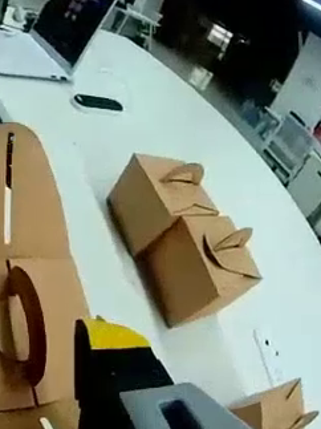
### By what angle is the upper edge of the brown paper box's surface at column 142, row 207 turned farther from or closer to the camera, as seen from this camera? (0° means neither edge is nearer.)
Closer to the camera by 2°

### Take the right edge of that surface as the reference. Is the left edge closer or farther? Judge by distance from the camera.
Farther

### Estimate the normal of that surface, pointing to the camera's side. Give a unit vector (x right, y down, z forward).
(-0.71, 0.03, -0.71)

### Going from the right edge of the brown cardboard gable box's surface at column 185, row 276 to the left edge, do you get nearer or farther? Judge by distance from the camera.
Farther

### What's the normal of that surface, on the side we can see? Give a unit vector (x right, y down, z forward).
(-0.73, 0.00, -0.69)

